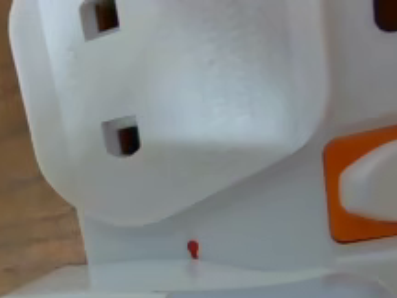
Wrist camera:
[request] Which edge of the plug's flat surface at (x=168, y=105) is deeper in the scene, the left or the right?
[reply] left
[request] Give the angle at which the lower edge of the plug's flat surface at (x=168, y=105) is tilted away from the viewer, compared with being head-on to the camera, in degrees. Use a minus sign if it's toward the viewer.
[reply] 3
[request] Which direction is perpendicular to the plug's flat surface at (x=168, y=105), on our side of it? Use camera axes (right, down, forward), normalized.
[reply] [-0.31, 0.11, -0.95]
